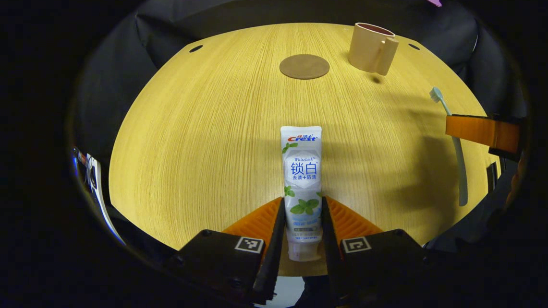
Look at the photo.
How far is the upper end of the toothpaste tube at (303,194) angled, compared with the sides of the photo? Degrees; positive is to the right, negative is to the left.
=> -3
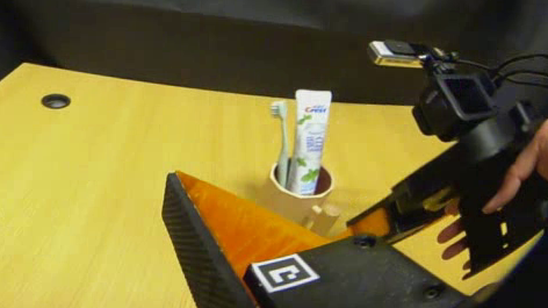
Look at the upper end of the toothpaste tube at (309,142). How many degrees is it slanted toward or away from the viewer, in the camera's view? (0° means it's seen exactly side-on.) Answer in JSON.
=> {"direction": "toward", "degrees": 12}
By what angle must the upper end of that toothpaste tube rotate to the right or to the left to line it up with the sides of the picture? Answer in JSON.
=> {"turn": "left", "degrees": 8}
